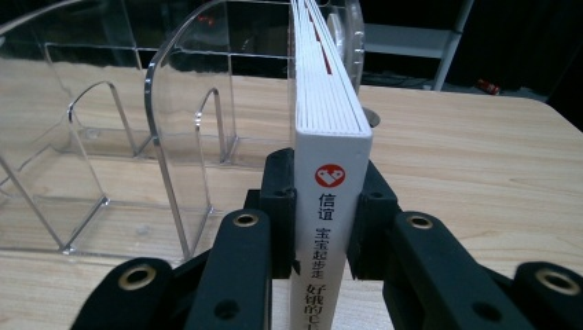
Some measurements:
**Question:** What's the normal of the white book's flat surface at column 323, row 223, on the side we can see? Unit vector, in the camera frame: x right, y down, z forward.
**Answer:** x=0.01, y=0.48, z=-0.88

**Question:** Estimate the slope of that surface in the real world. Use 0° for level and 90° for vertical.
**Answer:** 79°.

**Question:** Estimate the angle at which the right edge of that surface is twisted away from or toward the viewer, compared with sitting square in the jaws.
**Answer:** 0°.

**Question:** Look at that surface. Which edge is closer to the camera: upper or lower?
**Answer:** Upper.

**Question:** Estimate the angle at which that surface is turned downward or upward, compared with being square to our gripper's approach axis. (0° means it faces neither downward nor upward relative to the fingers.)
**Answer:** Down by 11°.

